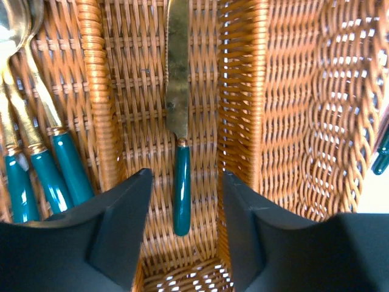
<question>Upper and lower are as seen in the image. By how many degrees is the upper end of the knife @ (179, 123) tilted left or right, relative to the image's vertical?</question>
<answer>2 degrees left.</answer>
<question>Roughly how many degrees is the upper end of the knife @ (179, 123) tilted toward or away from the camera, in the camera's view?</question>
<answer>10 degrees toward.</answer>
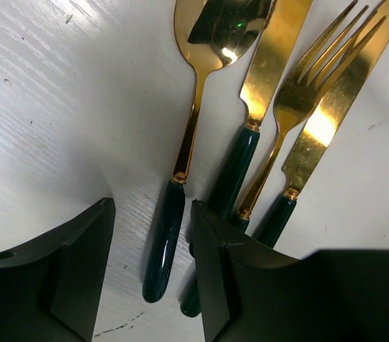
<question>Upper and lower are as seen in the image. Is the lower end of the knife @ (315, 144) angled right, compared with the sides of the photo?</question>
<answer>No.</answer>
